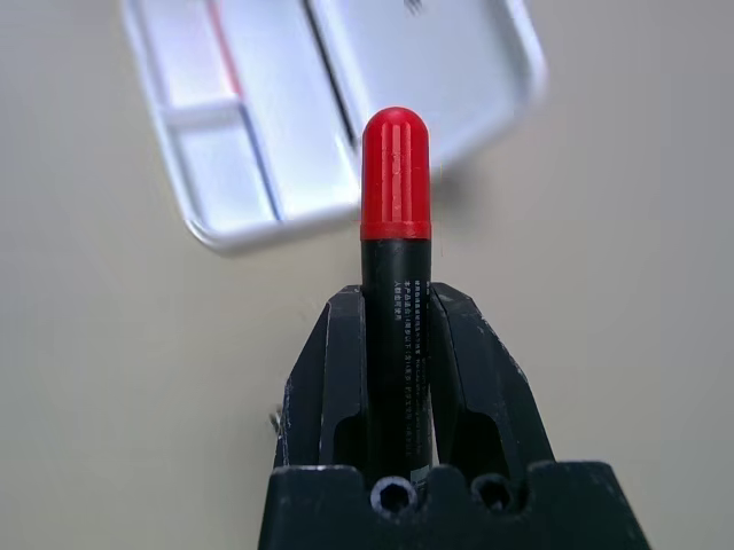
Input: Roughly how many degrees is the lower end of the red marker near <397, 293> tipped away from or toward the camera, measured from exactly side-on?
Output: Toward the camera by 3°.
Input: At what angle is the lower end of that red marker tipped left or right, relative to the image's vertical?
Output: 0°.
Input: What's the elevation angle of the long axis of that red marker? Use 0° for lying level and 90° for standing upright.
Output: 6°.
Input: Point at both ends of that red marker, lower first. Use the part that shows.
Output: <398, 483> and <396, 108>
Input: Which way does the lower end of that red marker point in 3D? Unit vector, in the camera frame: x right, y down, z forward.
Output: x=0.00, y=1.00, z=-0.09
